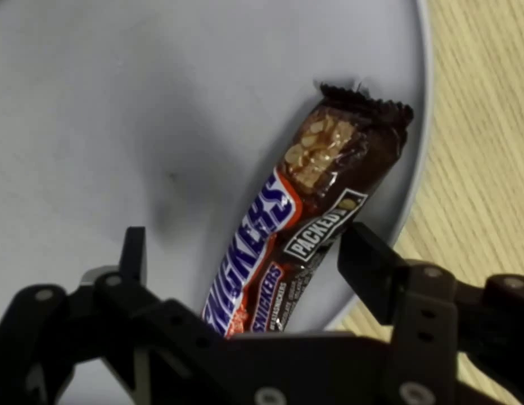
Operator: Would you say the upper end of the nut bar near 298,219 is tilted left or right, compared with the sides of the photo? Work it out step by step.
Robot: Ends: upper 375,90; lower 226,338
Result: Right.
